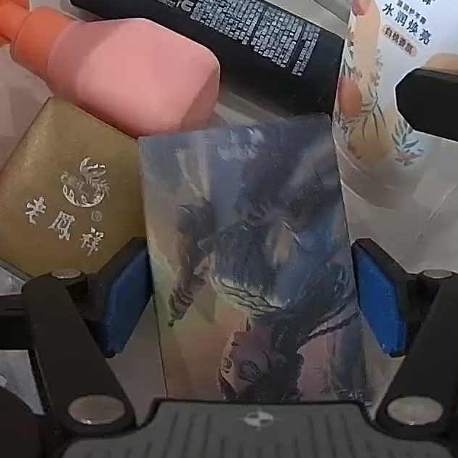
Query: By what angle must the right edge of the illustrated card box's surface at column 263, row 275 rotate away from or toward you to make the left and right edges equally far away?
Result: Turn it 3° toward me
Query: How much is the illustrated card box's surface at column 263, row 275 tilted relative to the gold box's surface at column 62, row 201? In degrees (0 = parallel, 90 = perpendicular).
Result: 9°
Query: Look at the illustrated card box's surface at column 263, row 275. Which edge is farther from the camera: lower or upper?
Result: The upper edge
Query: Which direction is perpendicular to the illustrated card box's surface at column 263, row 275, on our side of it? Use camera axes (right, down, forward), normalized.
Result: [-0.01, -0.25, -0.97]
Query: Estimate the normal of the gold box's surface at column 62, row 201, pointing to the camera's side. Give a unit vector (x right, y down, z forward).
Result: [0.14, -0.21, -0.97]
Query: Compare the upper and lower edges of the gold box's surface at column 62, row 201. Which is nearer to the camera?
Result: The lower edge
